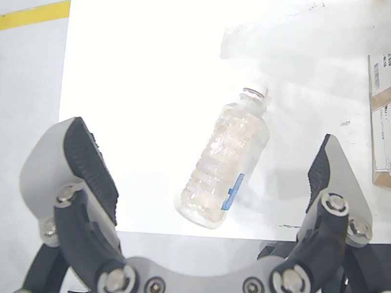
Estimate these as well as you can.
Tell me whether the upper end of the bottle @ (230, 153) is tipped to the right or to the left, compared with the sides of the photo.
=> To the right
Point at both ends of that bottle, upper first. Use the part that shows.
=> (263, 85) and (194, 223)
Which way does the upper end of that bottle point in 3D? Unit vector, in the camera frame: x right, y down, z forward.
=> [0.46, -0.89, -0.03]
